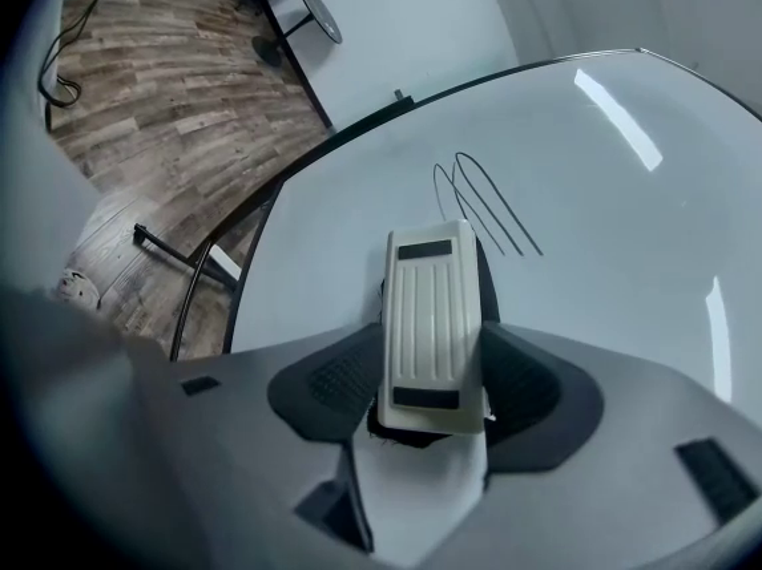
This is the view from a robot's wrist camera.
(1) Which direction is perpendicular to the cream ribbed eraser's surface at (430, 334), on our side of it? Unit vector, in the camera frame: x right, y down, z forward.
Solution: x=-0.41, y=-0.20, z=-0.89
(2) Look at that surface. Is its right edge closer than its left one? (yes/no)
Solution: yes
